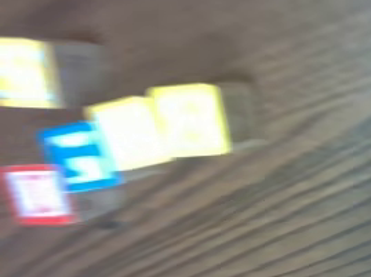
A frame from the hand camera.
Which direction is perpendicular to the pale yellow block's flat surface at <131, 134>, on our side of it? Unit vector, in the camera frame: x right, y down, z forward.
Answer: (-0.59, 0.21, -0.78)
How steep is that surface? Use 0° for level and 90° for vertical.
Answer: 3 degrees.
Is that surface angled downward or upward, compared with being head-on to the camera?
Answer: Down.
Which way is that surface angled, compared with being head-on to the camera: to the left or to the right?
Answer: Left.
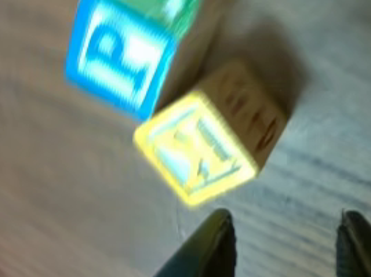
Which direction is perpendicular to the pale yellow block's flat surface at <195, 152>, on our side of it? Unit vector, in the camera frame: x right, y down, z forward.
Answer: (-0.46, 0.50, -0.73)
